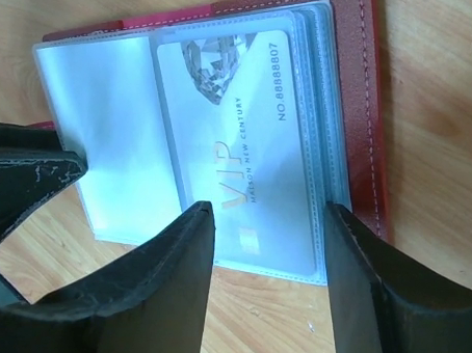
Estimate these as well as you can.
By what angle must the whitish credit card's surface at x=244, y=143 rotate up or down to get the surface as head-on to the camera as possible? Turn it 21 degrees up.
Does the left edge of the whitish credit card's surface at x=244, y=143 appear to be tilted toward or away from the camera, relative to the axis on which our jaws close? Away from the camera.
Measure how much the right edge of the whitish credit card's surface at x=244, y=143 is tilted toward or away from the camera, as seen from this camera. 36 degrees toward the camera.
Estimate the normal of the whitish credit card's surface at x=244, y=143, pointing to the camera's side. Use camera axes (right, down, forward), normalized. (-0.57, 0.36, -0.74)
